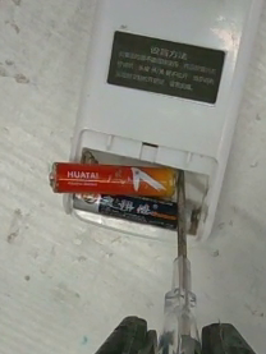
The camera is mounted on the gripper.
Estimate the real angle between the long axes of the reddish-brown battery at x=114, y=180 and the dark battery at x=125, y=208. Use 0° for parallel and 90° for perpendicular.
13°
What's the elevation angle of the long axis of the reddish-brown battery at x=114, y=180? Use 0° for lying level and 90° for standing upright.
12°
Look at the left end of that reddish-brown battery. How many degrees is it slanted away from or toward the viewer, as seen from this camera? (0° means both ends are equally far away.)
1° toward the viewer
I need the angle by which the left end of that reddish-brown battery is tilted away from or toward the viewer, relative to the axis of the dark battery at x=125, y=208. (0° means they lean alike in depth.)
11° toward the viewer
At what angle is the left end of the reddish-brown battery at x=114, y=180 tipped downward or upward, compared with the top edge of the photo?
3° upward
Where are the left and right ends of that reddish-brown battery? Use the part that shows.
x=50, y=176 and x=176, y=183
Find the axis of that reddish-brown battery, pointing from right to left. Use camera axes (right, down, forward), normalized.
x=-1.00, y=-0.05, z=-0.05
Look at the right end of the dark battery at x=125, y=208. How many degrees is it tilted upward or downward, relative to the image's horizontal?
9° downward
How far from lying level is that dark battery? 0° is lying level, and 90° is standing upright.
0°
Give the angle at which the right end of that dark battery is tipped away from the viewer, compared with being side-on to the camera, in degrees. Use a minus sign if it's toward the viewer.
-9
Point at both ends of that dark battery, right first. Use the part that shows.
x=177, y=215 and x=72, y=199
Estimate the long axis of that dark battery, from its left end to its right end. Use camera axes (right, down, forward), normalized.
x=0.98, y=0.14, z=-0.15
